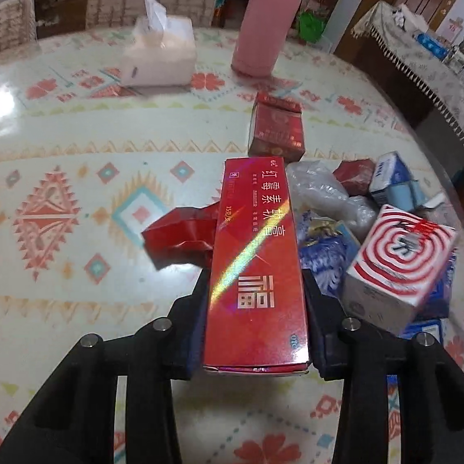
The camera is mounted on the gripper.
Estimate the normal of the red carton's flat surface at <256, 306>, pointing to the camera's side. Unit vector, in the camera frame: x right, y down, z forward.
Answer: x=-0.13, y=-0.65, z=-0.75
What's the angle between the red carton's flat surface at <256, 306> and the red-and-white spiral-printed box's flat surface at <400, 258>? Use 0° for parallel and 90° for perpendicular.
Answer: 13 deg
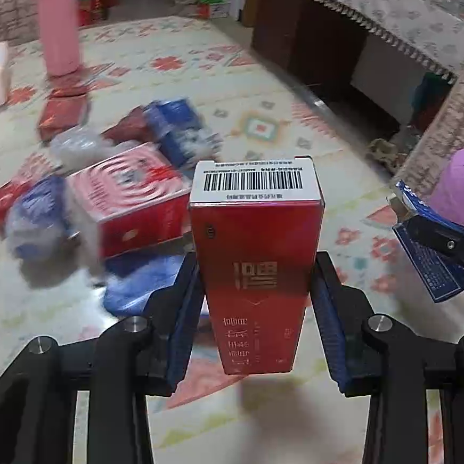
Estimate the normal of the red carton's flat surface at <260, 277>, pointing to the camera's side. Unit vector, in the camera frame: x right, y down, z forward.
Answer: x=-0.03, y=0.69, z=-0.72
